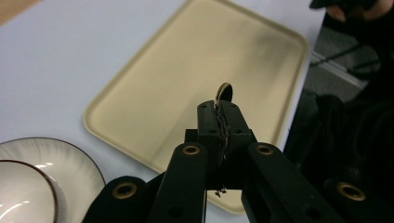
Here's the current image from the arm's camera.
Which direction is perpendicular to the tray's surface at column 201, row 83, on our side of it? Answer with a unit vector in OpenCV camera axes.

(0.15, -0.45, -0.88)

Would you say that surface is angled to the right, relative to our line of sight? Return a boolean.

true

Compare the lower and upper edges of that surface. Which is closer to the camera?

lower

